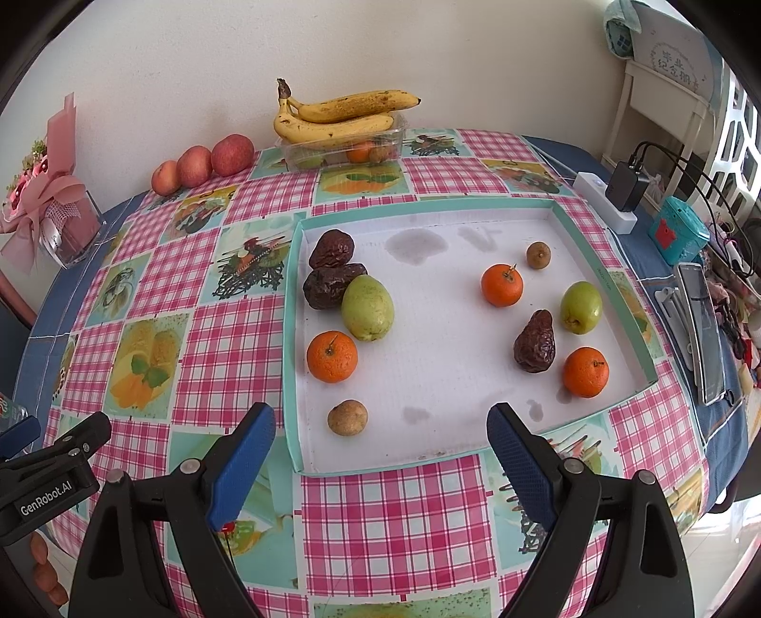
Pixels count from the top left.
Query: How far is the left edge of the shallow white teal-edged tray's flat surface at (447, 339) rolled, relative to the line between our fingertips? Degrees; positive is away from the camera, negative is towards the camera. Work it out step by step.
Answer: Normal (right, down, forward): (-0.05, -0.56, -0.83)
Line between the fingertips: (1.00, 0.00, 0.01)
Result: 4
